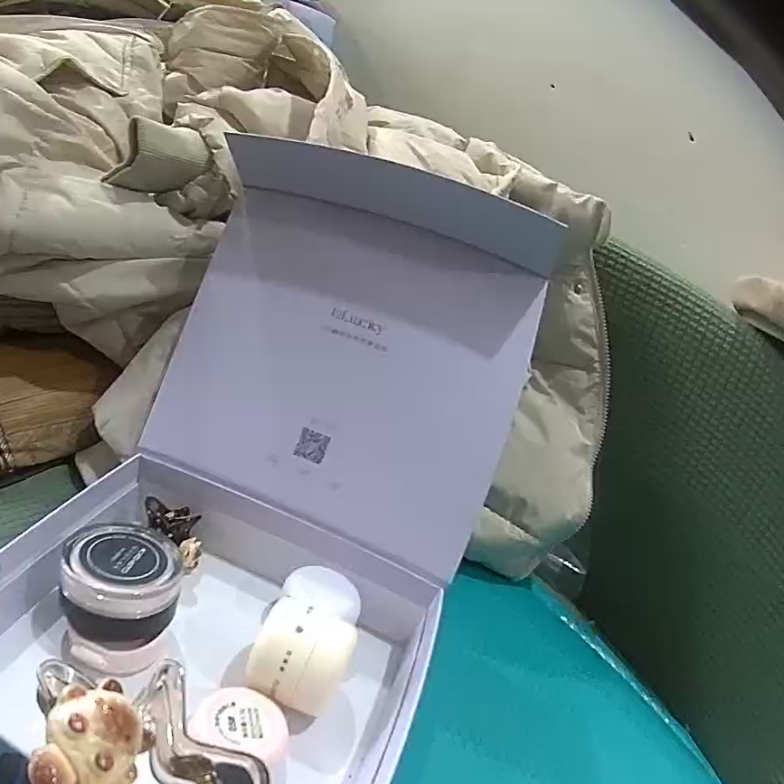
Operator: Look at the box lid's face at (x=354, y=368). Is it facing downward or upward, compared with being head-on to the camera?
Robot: Up.
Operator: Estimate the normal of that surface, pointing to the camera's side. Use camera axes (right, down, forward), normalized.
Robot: x=0.01, y=-0.28, z=-0.96
